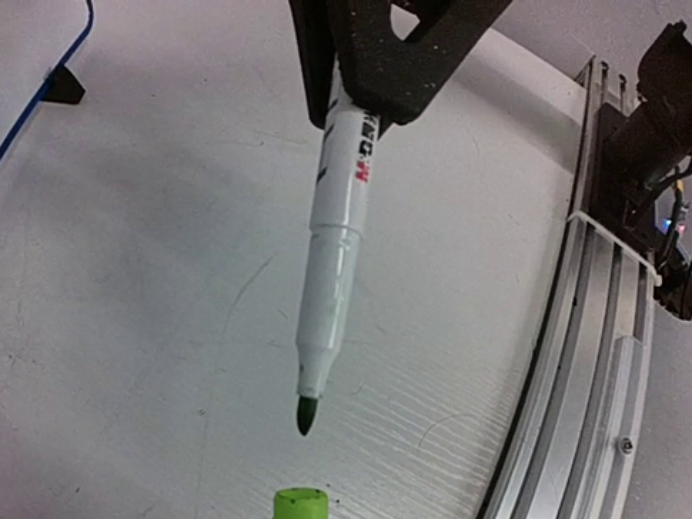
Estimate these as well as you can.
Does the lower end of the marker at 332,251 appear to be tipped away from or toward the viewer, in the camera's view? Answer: Toward
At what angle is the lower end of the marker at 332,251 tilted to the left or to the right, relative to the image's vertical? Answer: Left by 9 degrees
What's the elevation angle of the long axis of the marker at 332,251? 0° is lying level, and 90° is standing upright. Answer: 22 degrees
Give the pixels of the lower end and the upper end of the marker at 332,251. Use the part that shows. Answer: 304,434 and 360,68
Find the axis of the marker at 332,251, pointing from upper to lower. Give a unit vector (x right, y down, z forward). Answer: (-0.14, 0.97, -0.21)
